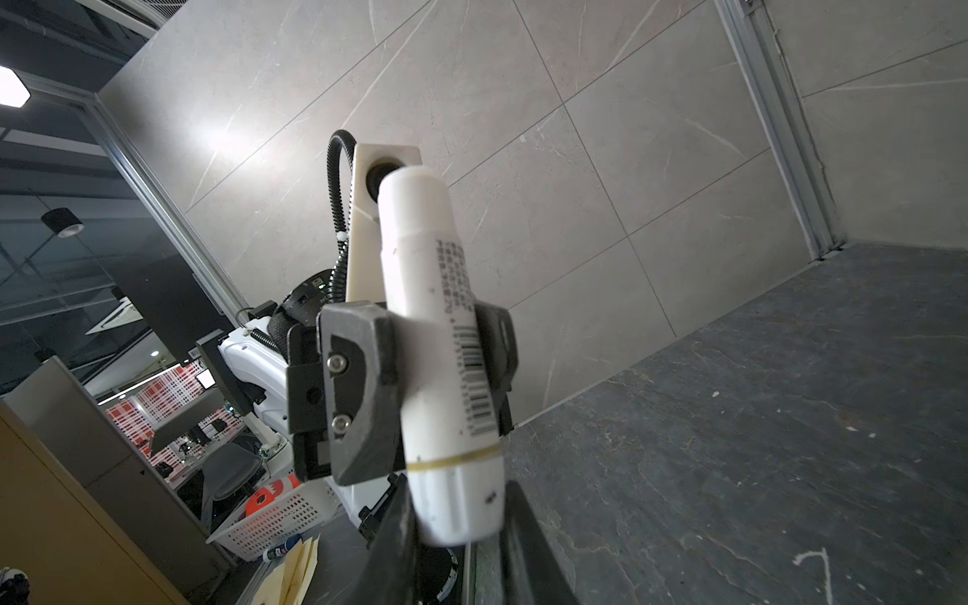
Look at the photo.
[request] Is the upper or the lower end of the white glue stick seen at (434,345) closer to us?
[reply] The lower end.
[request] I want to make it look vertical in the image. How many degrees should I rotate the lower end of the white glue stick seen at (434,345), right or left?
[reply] Turn it left by 10°.
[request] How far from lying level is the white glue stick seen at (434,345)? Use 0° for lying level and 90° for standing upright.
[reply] 57°.
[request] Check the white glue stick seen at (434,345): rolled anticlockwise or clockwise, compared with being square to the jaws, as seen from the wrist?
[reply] Anticlockwise.
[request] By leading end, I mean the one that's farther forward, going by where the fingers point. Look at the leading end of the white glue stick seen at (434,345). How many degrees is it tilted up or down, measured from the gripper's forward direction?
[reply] Up by 47°.
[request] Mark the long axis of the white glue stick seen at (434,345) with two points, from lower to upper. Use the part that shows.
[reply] (467,542) and (404,167)
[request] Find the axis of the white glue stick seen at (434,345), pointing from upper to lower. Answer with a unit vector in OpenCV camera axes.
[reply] (0.22, 0.94, -0.26)
